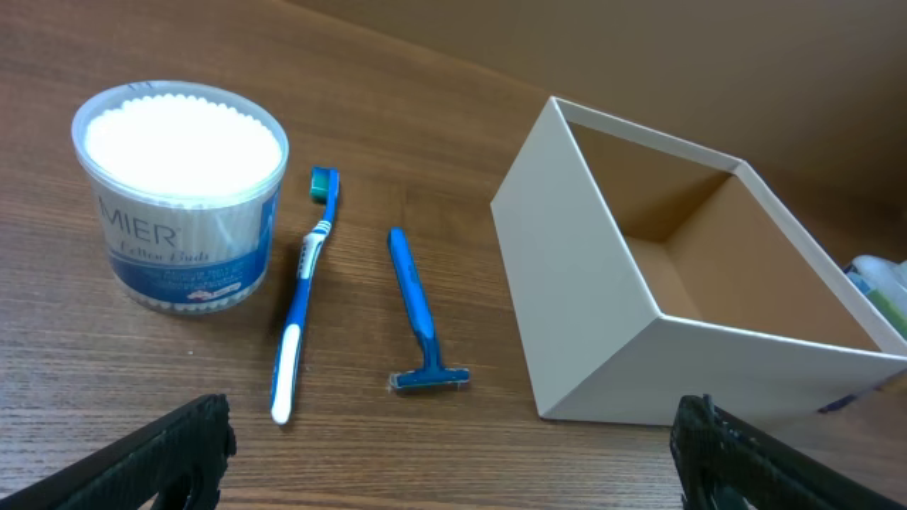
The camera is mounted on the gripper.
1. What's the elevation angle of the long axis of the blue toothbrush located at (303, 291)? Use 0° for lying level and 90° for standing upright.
1 degree
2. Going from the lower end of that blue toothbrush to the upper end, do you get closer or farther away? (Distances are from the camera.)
farther away
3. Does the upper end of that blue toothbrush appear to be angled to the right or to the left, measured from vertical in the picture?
right
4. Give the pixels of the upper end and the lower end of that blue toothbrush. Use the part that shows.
(333, 168) and (272, 423)
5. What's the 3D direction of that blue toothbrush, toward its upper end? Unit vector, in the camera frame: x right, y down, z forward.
(-0.04, -0.72, 0.70)
